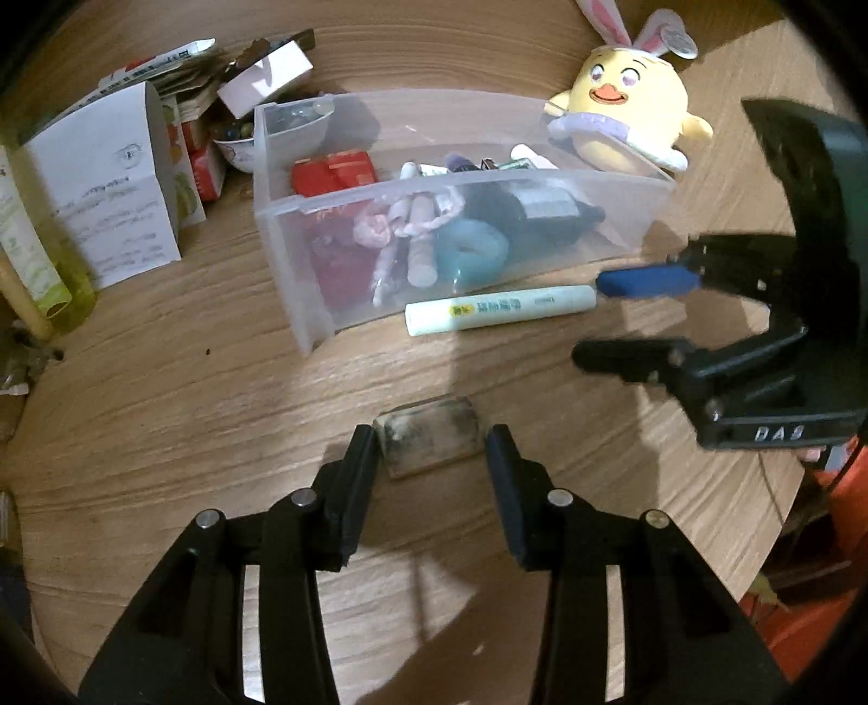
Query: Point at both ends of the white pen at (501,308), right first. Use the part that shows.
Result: (596,296) and (405,322)
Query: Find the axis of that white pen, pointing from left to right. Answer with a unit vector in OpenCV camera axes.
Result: [0.96, -0.17, 0.23]
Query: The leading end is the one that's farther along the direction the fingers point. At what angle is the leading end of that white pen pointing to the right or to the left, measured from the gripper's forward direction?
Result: 75° right
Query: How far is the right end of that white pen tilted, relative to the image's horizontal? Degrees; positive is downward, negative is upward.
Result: -8
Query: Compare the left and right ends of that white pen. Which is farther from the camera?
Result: right
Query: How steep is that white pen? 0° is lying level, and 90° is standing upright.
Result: 0°
